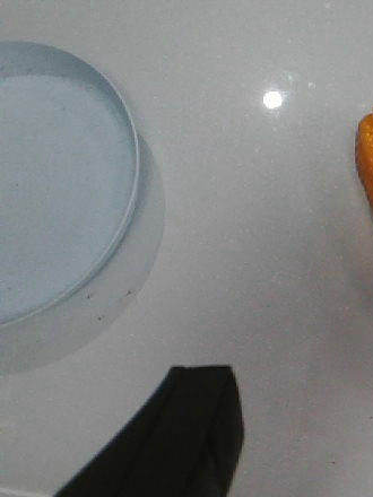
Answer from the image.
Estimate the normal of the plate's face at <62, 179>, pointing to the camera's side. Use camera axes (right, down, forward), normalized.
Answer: [-0.33, -0.28, -0.90]
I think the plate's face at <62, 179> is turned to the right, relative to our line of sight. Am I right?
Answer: No.
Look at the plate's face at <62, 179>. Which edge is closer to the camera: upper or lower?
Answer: The lower edge.
